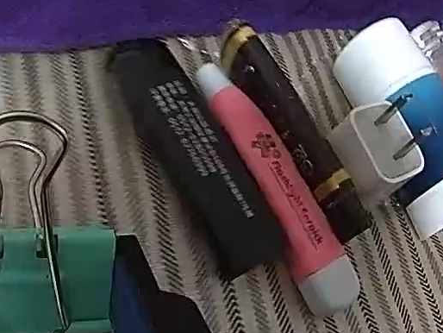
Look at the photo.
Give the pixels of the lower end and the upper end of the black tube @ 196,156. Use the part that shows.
260,273 and 126,41
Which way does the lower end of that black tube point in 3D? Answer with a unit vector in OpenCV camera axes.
[0.50, 0.84, -0.22]
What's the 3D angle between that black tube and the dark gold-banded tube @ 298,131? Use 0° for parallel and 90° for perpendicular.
3°
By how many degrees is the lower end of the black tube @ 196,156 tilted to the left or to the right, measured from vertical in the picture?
To the right by 30°
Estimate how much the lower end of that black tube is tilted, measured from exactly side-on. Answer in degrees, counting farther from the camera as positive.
-16
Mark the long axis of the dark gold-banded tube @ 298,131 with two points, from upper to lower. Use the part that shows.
229,32 and 359,234
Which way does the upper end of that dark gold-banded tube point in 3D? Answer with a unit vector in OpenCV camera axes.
[-0.50, -0.83, 0.26]
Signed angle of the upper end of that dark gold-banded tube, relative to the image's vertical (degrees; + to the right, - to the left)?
-33
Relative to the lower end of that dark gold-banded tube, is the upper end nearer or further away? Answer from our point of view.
Further away
